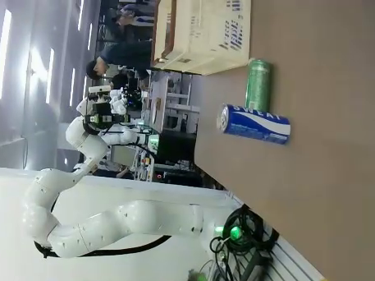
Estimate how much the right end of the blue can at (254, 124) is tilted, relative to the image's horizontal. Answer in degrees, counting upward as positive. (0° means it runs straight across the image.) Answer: -13
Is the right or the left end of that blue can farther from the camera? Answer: The right end
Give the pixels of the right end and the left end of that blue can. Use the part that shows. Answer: (290, 133) and (217, 116)
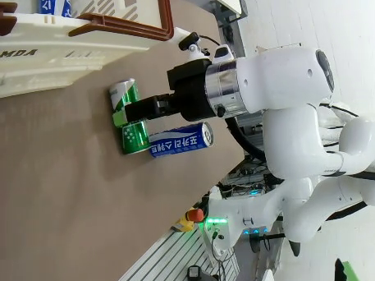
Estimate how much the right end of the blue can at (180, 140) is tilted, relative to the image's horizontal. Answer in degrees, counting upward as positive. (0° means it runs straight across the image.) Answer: 12
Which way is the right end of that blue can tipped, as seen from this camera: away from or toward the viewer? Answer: Toward the viewer
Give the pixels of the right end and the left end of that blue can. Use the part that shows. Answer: (212, 133) and (149, 147)
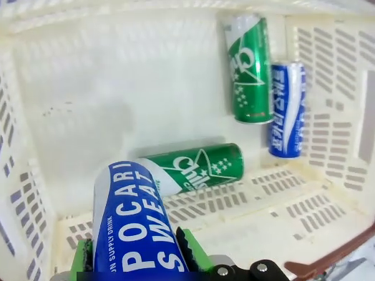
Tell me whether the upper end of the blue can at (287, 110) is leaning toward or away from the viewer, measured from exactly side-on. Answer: Toward the viewer
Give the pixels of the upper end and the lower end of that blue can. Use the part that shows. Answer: (289, 61) and (283, 158)
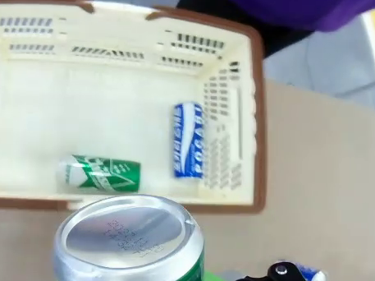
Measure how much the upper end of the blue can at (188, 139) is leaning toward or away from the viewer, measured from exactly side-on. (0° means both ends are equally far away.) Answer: Away from the viewer by 10 deg
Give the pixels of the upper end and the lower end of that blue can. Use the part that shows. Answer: (189, 102) and (187, 177)
